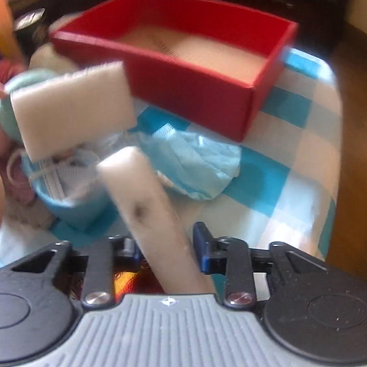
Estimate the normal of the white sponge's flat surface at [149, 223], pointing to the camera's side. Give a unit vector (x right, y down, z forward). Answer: [0.09, -0.01, -1.00]
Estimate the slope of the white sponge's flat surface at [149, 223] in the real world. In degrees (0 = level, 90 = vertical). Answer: 29 degrees.
